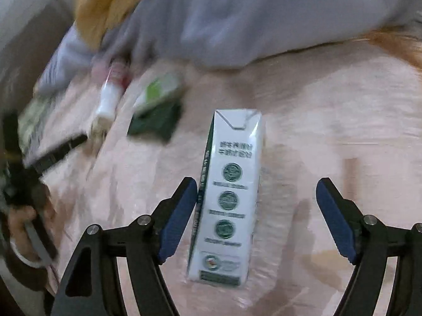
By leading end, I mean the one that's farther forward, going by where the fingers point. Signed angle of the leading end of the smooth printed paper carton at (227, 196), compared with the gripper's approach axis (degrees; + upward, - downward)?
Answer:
53
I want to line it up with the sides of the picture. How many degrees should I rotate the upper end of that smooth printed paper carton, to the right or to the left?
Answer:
Turn it 7° left
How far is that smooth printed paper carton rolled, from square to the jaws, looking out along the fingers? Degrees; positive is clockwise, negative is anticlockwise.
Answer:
8
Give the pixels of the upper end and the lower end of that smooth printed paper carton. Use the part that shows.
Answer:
(240, 107) and (217, 284)
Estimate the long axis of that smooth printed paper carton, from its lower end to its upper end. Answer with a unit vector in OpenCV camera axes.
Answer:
[0.17, -0.96, 0.21]
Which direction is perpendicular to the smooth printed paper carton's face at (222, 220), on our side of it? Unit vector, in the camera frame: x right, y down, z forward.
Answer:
[-0.29, -0.26, -0.92]
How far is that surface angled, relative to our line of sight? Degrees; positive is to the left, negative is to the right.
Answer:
14
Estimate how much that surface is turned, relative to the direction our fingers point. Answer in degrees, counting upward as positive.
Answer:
38
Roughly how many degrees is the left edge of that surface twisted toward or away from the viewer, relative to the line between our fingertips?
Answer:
5° away
